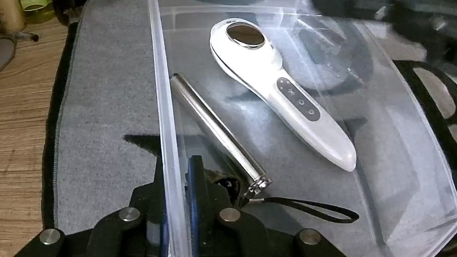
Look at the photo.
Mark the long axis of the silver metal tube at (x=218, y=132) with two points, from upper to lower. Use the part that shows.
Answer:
(x=170, y=77) and (x=265, y=187)
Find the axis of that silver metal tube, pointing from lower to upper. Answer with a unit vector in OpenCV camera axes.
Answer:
(-0.64, -0.72, 0.28)
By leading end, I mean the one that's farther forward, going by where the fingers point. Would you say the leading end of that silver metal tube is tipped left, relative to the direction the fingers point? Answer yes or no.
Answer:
yes
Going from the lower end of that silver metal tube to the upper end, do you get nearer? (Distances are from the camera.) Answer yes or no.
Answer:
no
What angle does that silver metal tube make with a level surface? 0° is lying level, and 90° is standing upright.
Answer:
2 degrees
